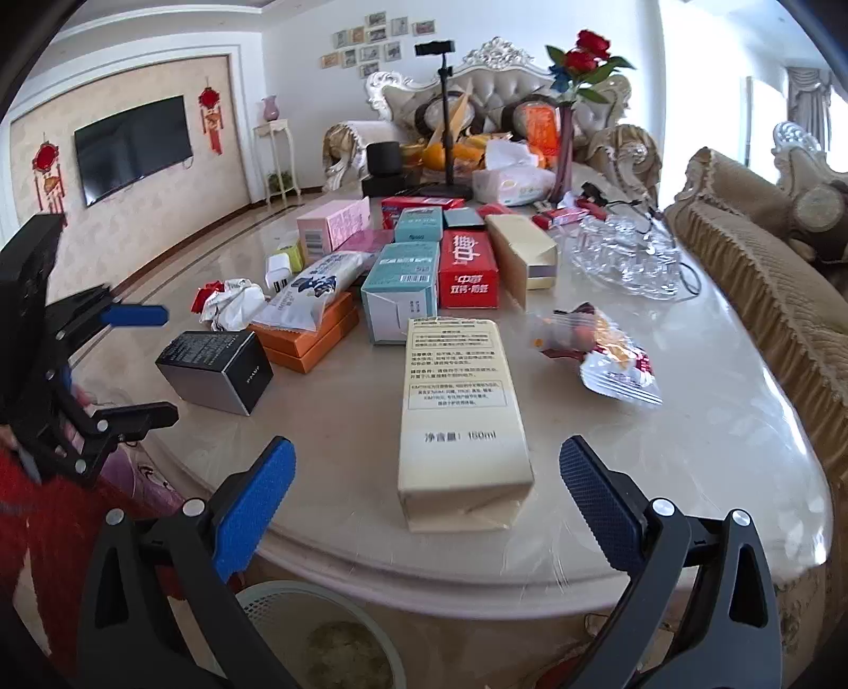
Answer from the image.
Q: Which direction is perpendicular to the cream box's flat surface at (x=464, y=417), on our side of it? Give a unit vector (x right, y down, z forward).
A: [-0.05, -0.78, -0.63]
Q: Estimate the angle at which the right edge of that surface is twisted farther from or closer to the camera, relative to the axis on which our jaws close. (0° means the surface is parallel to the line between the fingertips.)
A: 2 deg closer to the camera.
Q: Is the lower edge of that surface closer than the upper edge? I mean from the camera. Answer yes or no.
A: Yes.
